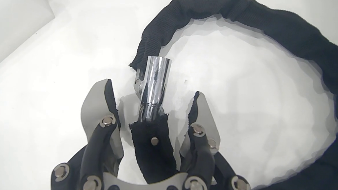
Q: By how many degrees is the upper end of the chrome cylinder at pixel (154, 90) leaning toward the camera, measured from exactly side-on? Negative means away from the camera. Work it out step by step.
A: Ends: upper (160, 57); lower (148, 122)
Axis, lower to upper (right, down, forward): [0.19, -0.98, -0.08]
Result: 4
